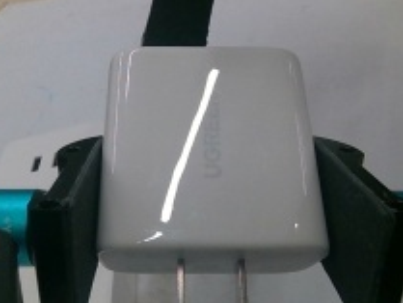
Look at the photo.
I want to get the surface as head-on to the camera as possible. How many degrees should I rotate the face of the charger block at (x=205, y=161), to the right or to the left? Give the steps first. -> Normal (right, down, forward): x=0.06, y=-0.43, z=-0.90
Result: turn it left by 5°
